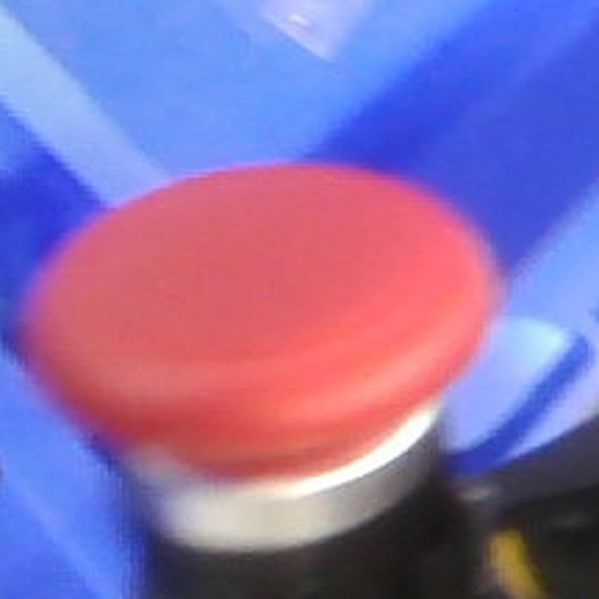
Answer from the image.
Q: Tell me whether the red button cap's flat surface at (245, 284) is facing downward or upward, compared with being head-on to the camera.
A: up
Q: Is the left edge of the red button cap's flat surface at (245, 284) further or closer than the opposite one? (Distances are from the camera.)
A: further
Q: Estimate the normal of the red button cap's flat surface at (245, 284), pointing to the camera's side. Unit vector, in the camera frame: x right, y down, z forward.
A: x=-0.10, y=-0.72, z=-0.69
